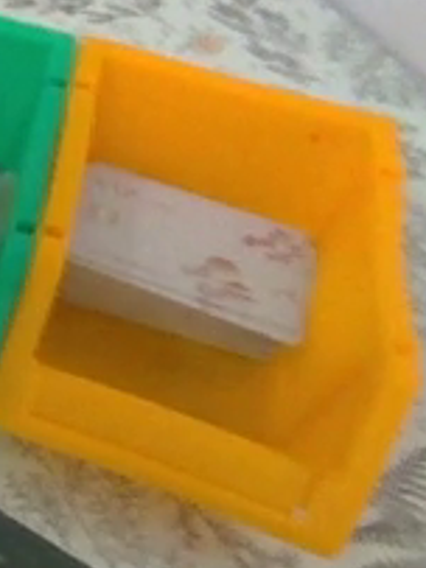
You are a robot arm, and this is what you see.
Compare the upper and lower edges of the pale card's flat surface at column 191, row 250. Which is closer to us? Lower
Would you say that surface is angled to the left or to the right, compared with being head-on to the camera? Right
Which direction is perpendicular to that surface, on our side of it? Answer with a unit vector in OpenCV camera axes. [0.36, -0.58, -0.73]
